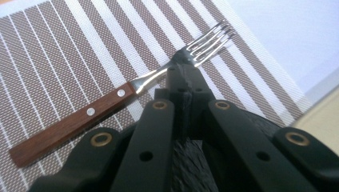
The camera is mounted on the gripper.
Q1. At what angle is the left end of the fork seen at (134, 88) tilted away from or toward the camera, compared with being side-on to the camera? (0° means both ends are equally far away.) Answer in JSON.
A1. {"direction": "toward", "degrees": 17}

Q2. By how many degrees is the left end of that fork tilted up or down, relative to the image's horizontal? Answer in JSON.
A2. {"direction": "down", "degrees": 31}

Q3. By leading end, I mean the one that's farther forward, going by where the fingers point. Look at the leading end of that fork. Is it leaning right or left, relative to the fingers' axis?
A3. right

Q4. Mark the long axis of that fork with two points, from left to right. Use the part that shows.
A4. (13, 161) and (232, 29)

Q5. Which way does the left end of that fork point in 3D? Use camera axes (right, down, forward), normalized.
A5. [-0.78, 0.53, -0.33]

